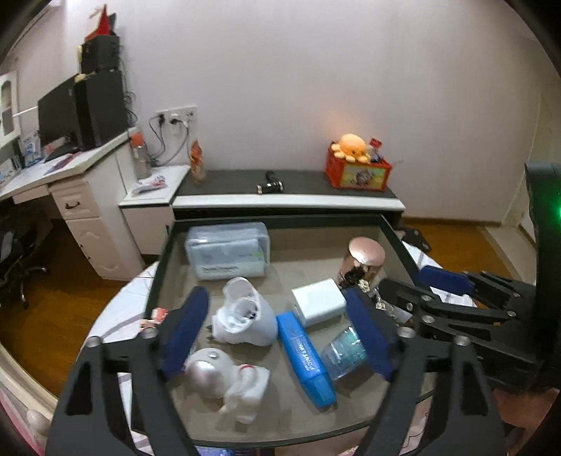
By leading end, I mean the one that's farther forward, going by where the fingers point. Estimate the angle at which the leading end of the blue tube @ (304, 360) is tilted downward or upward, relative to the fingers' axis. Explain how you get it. Ends: upper (282, 313); lower (328, 406)
Axis, lower to upper (right, down, forward): [-0.36, -0.58, 0.73]
Fingers: [-0.03, -0.25, 0.97]
Result: 23 degrees up
